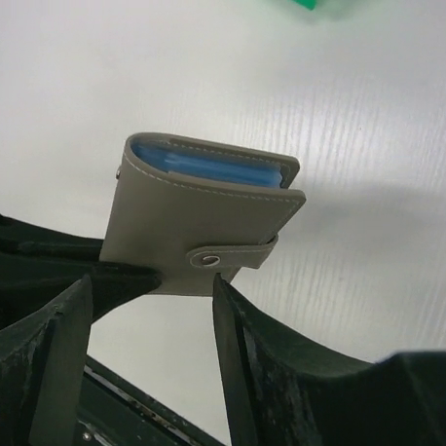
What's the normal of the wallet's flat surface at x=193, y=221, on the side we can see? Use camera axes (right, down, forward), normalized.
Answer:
x=0.07, y=0.82, z=-0.56
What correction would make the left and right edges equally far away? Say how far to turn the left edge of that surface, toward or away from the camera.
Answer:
Turn it away from the camera by 3 degrees
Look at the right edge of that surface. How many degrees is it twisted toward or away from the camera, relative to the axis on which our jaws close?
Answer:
Toward by 1 degree
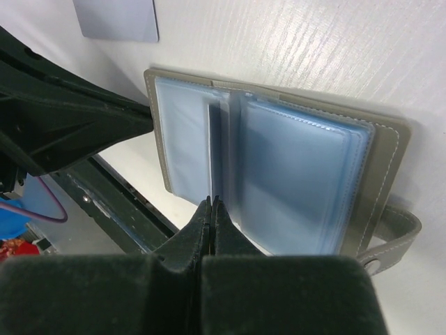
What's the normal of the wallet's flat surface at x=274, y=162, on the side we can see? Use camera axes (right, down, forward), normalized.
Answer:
x=-0.64, y=0.41, z=-0.65
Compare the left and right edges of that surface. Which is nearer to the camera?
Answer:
Right
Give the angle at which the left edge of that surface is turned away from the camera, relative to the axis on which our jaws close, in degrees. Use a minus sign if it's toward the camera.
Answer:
40
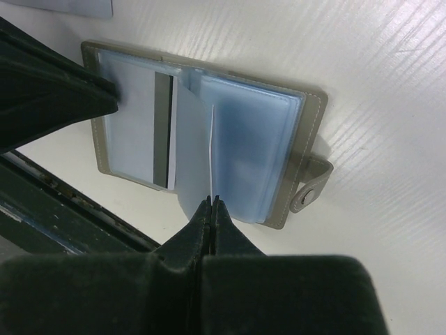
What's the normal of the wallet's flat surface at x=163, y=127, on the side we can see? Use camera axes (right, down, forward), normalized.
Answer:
x=-0.37, y=0.46, z=-0.81
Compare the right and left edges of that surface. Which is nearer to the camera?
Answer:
Right
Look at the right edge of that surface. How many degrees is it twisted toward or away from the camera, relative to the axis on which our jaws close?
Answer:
Toward by 22 degrees
